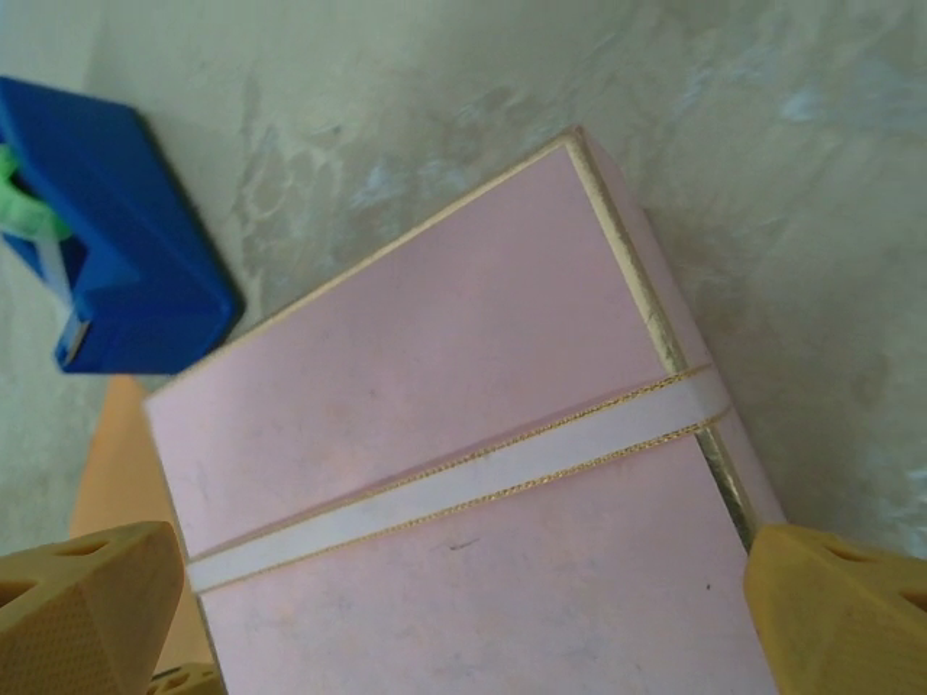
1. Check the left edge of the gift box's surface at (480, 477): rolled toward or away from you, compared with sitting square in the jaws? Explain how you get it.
Normal (right, down, forward): (-0.43, 0.06, -0.90)
Line between the fingertips: (1.00, 0.00, -0.01)
Result: away
